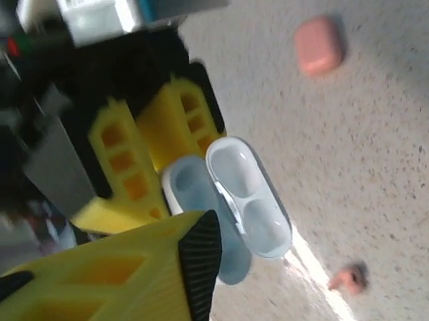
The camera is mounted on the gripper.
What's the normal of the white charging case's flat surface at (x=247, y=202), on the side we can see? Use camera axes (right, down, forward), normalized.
x=-0.32, y=0.27, z=-0.91
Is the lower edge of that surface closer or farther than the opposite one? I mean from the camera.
farther
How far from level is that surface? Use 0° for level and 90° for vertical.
33 degrees
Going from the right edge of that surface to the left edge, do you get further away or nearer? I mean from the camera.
further away
